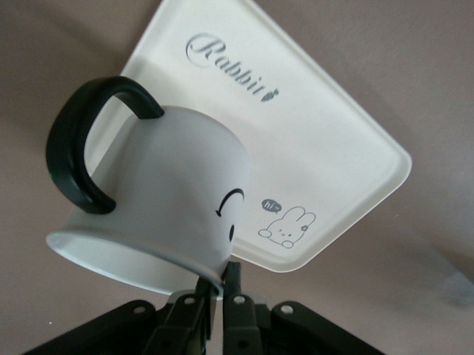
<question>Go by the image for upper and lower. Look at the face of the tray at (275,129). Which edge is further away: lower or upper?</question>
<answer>The lower edge</answer>
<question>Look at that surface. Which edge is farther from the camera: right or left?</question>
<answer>The right edge</answer>
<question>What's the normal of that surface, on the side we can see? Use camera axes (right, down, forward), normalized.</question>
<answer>(0.14, 0.57, -0.81)</answer>
